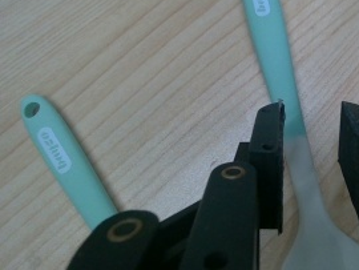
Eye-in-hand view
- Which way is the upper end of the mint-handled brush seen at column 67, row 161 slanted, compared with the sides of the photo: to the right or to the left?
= Left.
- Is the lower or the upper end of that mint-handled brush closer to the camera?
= Lower.
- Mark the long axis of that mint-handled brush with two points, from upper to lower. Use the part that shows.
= column 27, row 96 and column 104, row 221
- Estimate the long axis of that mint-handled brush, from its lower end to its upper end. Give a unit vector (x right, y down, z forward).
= (-0.54, -0.77, 0.34)
